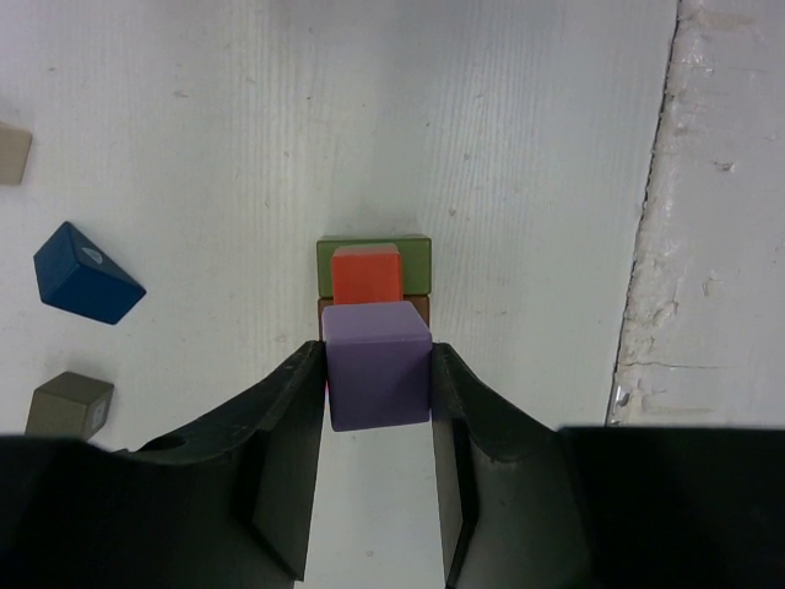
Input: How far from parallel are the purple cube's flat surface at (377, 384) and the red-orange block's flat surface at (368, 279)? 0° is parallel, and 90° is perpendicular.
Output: 10°
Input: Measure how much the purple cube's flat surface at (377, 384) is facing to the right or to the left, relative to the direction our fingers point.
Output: 7° to the right
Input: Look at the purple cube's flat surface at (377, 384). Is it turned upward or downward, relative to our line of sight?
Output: Downward
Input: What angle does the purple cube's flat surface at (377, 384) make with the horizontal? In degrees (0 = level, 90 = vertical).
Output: 7°
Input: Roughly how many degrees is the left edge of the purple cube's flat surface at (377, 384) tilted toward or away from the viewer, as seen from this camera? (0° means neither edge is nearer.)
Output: 5° toward the viewer
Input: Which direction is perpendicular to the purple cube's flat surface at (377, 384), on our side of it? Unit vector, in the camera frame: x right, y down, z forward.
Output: [0.10, 0.30, -0.95]
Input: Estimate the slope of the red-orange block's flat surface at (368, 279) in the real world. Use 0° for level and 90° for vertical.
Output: 3°
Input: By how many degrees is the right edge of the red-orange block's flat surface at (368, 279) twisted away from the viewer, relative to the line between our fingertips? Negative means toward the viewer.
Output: 1
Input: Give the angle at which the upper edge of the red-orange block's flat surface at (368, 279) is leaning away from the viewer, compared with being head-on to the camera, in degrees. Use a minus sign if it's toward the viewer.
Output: -7
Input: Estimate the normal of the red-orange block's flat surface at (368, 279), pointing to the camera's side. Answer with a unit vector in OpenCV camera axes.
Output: [0.01, 0.16, -0.99]
